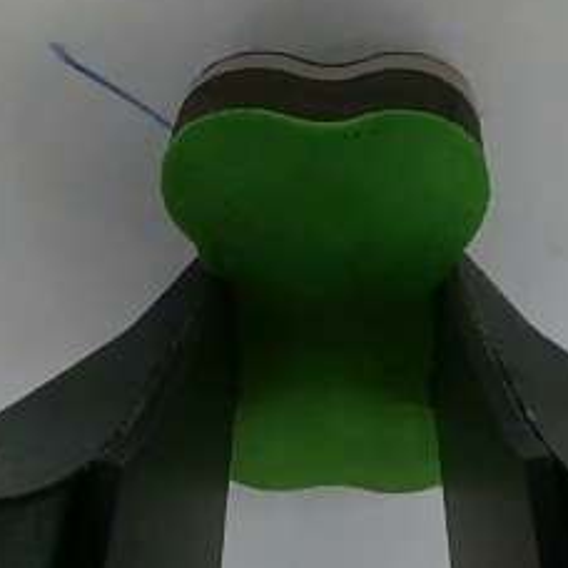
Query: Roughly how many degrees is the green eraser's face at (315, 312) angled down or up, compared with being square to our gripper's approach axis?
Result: up by 21°
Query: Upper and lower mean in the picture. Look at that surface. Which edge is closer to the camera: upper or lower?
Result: upper
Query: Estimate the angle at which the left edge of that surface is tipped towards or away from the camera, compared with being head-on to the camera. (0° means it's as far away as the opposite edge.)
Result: towards by 2°
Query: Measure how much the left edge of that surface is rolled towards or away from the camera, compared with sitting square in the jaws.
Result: towards by 3°
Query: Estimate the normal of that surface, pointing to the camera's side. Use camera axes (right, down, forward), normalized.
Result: x=-0.01, y=0.61, z=-0.80
